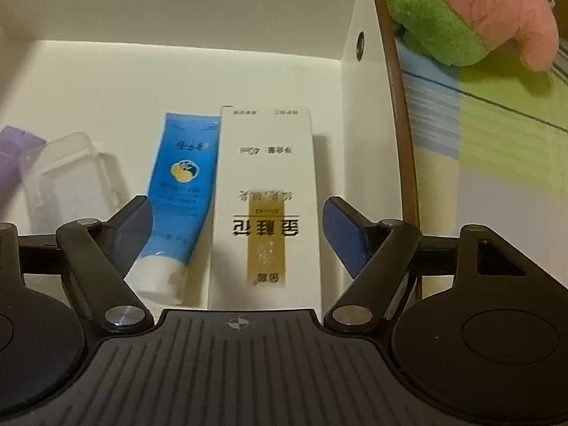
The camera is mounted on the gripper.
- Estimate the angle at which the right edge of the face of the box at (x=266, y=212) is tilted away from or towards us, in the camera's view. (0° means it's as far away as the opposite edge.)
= away by 2°
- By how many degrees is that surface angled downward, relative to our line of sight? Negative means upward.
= -21
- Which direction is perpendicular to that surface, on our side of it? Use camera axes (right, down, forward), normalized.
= x=0.07, y=-0.36, z=-0.93
